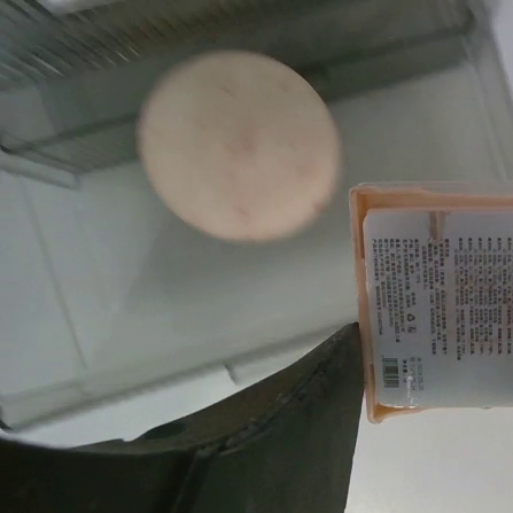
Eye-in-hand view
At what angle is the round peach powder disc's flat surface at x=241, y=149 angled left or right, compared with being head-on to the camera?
left by 17 deg

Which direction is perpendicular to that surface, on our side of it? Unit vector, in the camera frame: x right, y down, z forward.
x=-0.27, y=-0.05, z=-0.96

